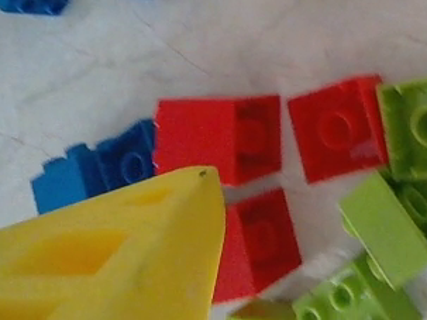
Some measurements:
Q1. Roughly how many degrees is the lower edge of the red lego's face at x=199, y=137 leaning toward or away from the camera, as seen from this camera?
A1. 8° away from the camera.

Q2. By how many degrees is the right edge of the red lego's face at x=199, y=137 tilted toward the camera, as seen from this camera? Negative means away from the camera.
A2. 40

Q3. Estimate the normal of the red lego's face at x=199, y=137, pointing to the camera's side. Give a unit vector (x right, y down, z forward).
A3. [-0.63, 0.14, -0.77]

